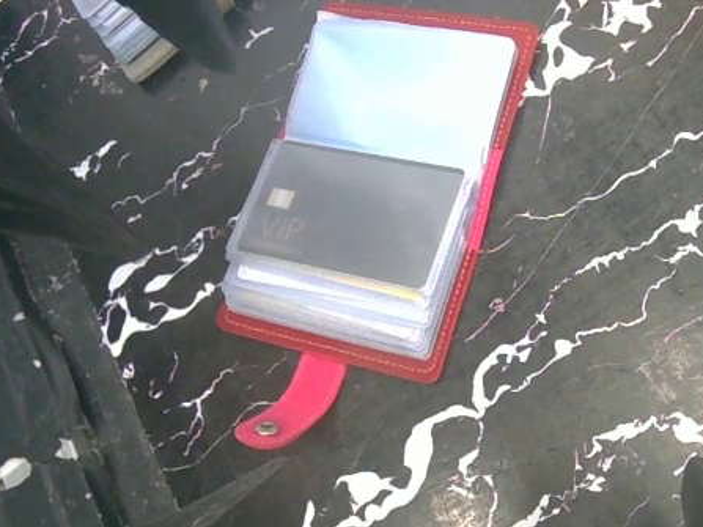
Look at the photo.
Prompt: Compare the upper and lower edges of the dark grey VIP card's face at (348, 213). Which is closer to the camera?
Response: the lower edge

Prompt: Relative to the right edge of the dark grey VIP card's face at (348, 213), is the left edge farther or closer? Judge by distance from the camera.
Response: farther

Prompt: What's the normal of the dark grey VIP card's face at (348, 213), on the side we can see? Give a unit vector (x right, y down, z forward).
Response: [-0.37, -0.42, -0.83]

